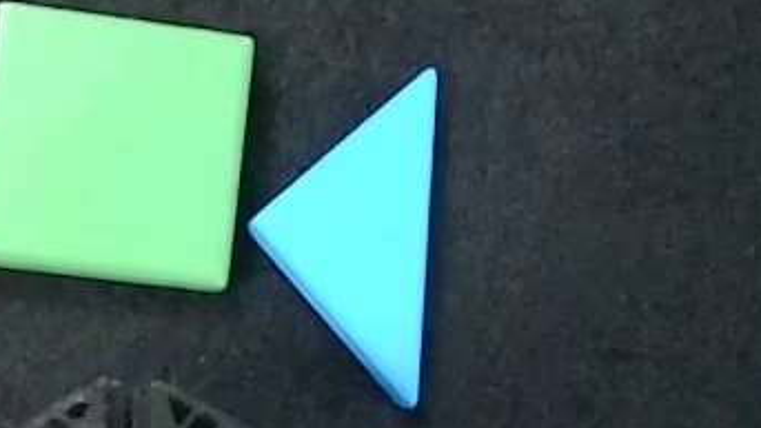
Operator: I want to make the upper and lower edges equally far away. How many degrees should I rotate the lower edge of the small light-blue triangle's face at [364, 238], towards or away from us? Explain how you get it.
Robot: Normal (right, down, forward): x=0.21, y=-0.12, z=-0.97
Result: Turn it away from us by 6 degrees.
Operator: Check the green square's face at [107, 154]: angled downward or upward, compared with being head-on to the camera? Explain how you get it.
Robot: Normal (right, down, forward): x=0.23, y=-0.12, z=-0.97
Result: Up.
